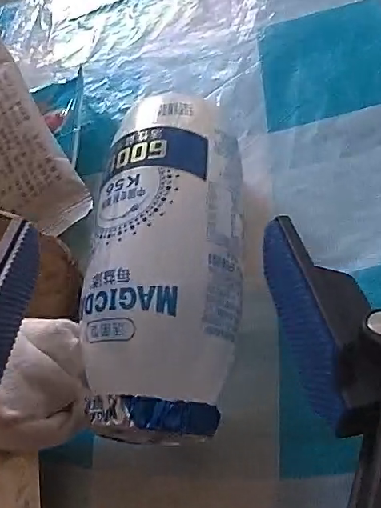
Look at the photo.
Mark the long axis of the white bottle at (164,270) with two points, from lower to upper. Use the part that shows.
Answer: (149,442) and (178,94)
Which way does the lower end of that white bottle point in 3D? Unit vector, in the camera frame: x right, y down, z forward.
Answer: x=-0.05, y=0.92, z=-0.39
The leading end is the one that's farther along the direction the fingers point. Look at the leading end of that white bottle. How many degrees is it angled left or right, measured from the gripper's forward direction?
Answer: right by 6 degrees
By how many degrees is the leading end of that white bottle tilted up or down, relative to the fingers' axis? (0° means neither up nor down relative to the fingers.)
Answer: up by 35 degrees
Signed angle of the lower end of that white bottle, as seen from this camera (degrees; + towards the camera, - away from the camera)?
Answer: 24
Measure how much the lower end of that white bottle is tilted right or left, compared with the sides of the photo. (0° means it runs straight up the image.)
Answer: left by 5 degrees
